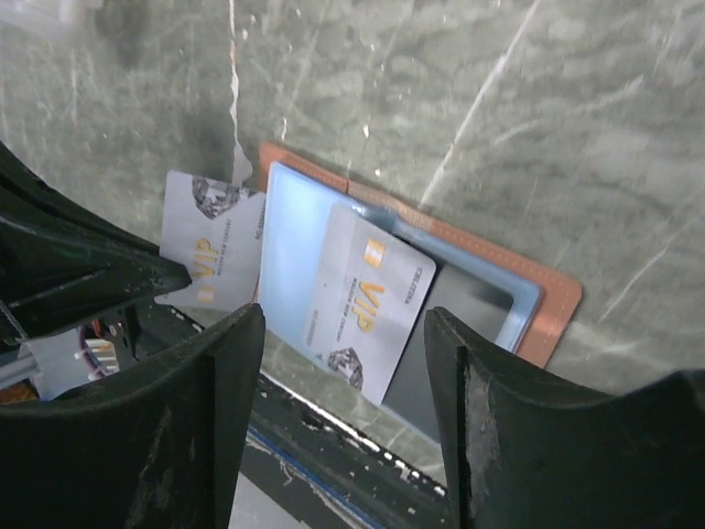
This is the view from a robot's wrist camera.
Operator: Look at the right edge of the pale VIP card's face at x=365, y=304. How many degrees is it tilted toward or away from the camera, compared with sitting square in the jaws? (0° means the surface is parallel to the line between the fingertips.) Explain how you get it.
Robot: Normal (right, down, forward): [-0.59, 0.31, -0.75]
Line between the fingertips: [1.00, 0.01, -0.02]
Result: Toward by 35 degrees
